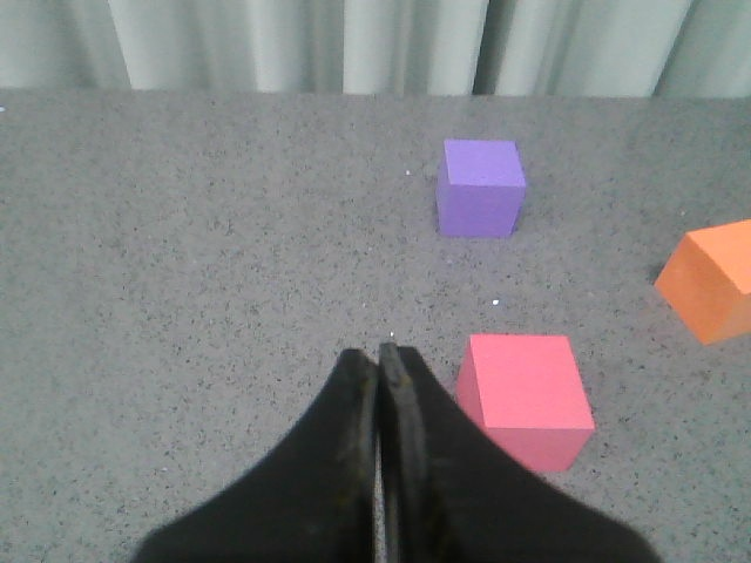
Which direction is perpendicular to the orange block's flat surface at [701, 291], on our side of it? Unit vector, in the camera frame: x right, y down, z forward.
x=-0.95, y=0.22, z=-0.21
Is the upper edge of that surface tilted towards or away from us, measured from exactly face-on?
Towards
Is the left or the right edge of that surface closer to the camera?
Right
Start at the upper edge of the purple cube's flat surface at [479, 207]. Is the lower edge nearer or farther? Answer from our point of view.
Farther
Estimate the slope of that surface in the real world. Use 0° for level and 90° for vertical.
89°
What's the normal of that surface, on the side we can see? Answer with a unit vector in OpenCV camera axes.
x=0.00, y=0.77, z=-0.64
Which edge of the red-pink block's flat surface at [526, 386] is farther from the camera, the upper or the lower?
Upper
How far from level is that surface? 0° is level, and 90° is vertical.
0°
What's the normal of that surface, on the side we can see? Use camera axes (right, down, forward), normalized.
x=0.03, y=-0.65, z=-0.76
